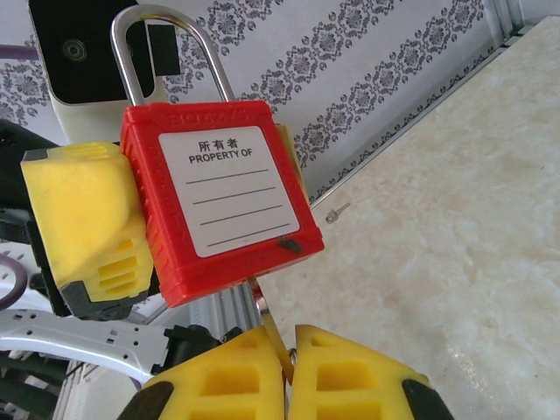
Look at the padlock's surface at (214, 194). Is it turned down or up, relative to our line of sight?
Up.
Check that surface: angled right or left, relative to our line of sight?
Right.
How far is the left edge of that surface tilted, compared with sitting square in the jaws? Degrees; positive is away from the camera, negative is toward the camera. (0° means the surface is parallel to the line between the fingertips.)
-26
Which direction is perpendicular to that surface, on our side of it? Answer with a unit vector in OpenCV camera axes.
(0.44, -0.30, -0.84)
